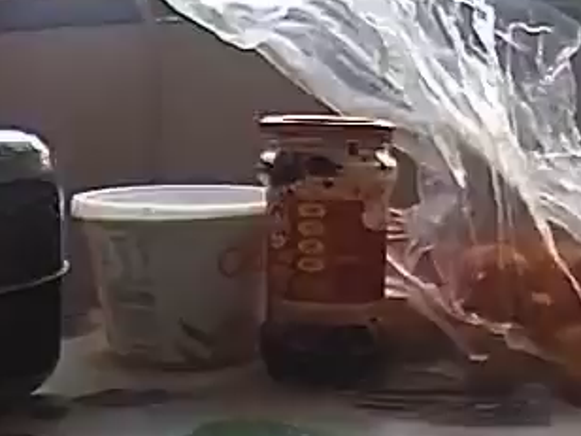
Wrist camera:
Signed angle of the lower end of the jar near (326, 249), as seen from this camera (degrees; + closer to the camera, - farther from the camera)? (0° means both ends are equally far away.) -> -9
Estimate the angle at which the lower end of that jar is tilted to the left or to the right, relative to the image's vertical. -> Left by 4°.
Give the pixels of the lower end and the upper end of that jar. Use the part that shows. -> (316, 383) and (335, 115)
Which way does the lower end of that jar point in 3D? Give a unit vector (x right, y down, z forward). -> [-0.06, 0.99, 0.13]
